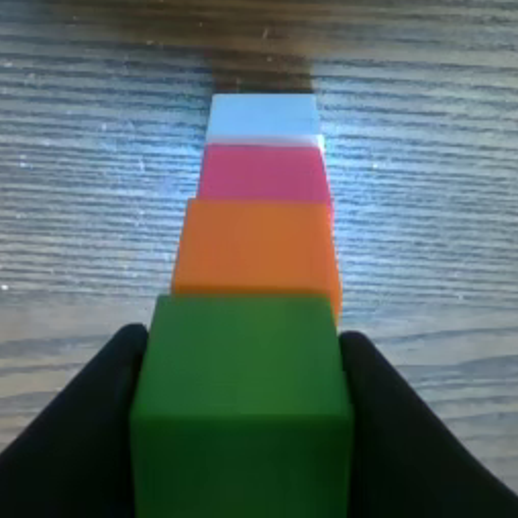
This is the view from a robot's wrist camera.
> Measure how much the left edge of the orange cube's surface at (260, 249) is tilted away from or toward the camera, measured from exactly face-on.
1° toward the camera
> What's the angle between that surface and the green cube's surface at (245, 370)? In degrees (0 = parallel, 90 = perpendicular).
0°
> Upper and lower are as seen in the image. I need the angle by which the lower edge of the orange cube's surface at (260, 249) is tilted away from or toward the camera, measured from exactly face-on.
54° toward the camera
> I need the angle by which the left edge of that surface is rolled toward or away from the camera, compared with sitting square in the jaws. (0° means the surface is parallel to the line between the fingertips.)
1° away from the camera
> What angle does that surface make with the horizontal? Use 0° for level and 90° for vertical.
87°
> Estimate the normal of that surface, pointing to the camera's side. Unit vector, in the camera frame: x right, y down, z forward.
(0.01, -0.80, -0.60)
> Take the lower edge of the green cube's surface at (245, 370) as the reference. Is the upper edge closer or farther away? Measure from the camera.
farther away
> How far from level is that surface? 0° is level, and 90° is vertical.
87°
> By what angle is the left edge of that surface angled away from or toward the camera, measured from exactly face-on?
0°
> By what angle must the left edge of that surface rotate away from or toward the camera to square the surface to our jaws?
turn it 1° toward the camera
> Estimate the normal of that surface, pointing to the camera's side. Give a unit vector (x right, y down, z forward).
(0.02, -0.80, -0.59)
